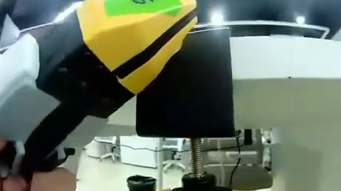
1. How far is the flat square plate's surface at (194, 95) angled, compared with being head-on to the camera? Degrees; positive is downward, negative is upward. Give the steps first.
Normal (right, down, forward): x=-0.39, y=-0.19, z=-0.90
Result: -11
